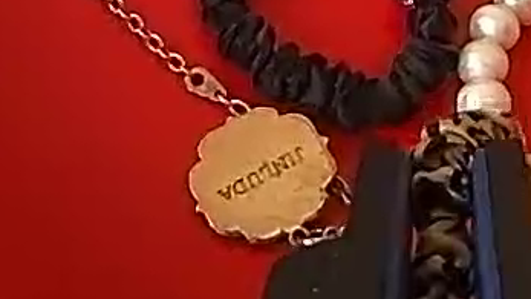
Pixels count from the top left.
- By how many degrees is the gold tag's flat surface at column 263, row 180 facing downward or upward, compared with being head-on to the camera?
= upward by 19°
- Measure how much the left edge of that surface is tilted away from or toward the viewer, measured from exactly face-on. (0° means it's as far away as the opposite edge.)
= away from the viewer by 5°
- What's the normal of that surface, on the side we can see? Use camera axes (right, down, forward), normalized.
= (-0.08, -0.36, -0.93)
